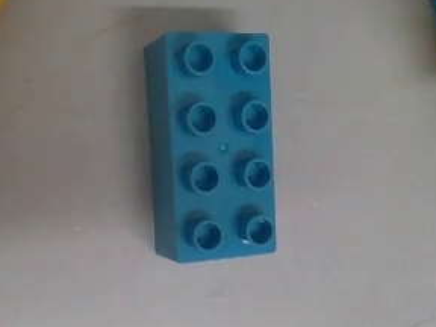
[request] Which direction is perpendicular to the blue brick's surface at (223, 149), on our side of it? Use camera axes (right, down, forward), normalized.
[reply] [0.40, -0.01, -0.92]
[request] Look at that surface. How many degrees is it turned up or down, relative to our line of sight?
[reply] up by 2°
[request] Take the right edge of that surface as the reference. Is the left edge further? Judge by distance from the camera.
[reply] nope
